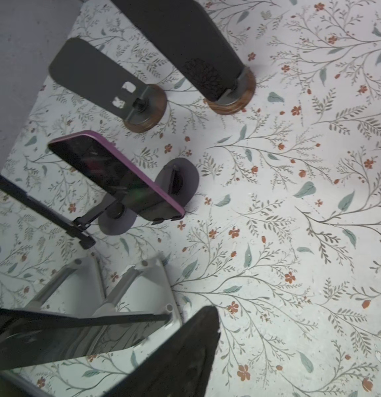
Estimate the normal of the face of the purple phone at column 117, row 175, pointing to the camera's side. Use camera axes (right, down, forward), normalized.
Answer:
x=-0.34, y=0.77, z=-0.54
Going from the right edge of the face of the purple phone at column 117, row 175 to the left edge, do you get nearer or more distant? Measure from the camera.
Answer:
More distant
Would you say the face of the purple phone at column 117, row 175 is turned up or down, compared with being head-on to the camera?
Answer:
Down
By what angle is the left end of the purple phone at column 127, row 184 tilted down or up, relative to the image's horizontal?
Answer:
Up by 39°
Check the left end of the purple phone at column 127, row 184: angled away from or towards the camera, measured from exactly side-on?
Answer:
Towards
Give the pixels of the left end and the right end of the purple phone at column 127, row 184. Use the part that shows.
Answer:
column 64, row 132 and column 175, row 223
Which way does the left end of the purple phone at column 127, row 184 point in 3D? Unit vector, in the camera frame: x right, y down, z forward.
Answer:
x=-0.58, y=-0.62, z=-0.52
